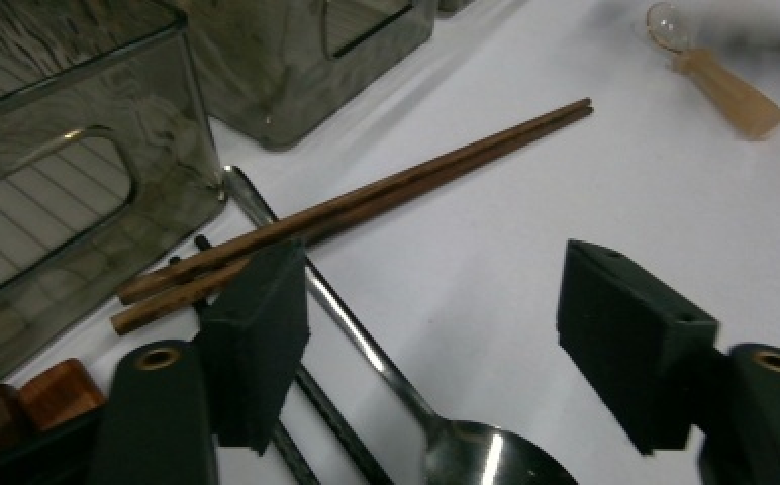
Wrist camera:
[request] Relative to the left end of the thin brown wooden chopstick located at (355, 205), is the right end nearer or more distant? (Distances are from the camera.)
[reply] More distant.
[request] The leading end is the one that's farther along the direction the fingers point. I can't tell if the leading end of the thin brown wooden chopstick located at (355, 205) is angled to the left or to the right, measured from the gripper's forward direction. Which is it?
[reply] To the right.
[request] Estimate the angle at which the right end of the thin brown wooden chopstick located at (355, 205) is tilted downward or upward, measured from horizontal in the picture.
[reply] 23° upward.
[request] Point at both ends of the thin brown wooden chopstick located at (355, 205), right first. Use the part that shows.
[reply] (591, 105) and (106, 312)
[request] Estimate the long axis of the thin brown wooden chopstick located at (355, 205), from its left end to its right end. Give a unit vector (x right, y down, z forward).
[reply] (0.81, -0.40, 0.42)
